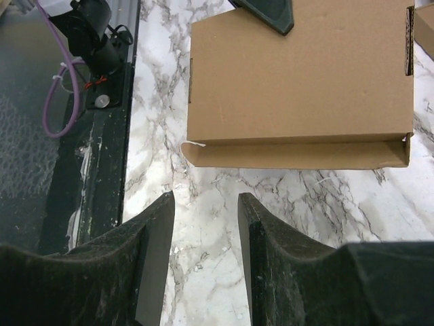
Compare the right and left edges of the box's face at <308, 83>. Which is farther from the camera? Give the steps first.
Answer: Normal (right, down, forward): (-0.53, -0.05, -0.85)
Result: Left.
